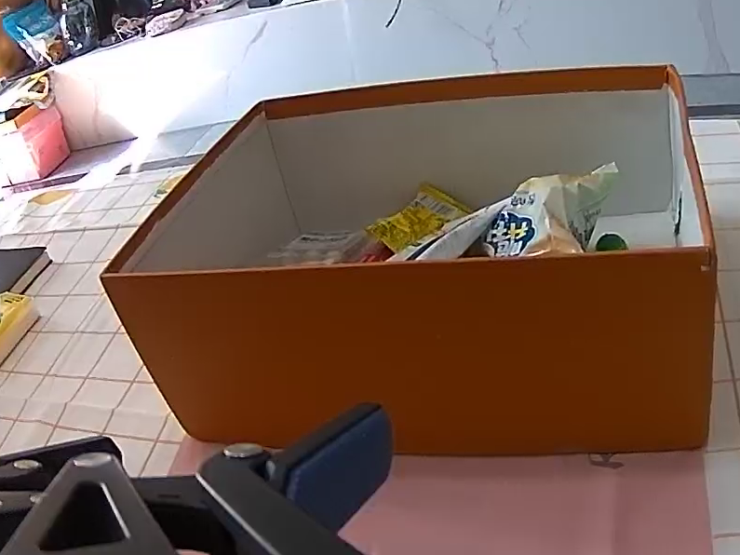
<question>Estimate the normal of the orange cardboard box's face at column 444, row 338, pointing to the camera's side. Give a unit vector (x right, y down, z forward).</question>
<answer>(-0.28, 0.59, -0.76)</answer>
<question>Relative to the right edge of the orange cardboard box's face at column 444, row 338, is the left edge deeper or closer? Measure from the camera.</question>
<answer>deeper</answer>
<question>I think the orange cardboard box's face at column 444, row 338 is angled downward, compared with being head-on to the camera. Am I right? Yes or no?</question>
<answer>yes</answer>
